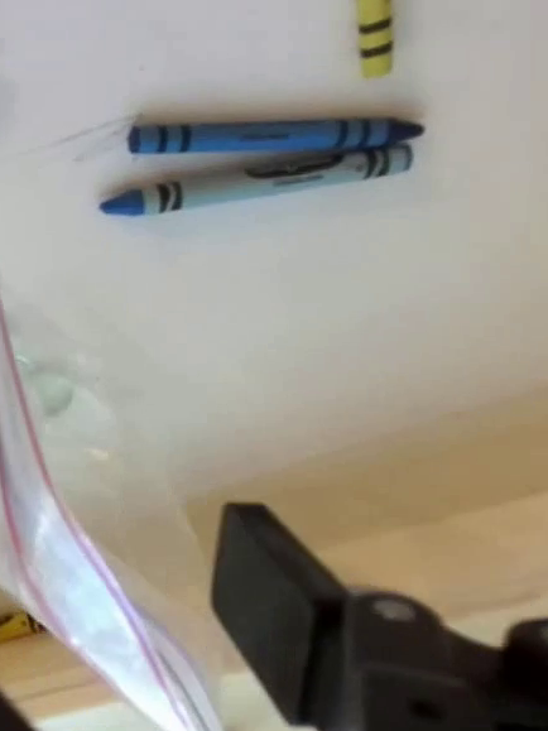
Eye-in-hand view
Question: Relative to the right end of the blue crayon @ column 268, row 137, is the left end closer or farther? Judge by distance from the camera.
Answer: closer

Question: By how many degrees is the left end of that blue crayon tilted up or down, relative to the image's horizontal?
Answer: 2 degrees down

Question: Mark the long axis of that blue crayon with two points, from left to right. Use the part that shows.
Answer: column 128, row 141 and column 423, row 133

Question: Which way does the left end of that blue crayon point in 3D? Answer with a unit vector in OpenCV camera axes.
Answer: x=-0.92, y=0.01, z=-0.40

